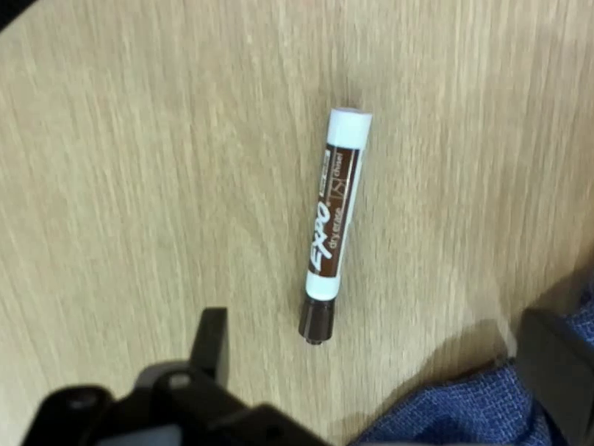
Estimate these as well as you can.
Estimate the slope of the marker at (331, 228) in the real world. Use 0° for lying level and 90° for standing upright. 0°.
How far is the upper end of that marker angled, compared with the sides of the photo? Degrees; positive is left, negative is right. -10
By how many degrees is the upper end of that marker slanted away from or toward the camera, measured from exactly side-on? 18° toward.
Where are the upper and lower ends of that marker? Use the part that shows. (353, 108) and (311, 343)
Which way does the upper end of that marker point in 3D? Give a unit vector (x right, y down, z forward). x=0.14, y=-0.94, z=-0.30
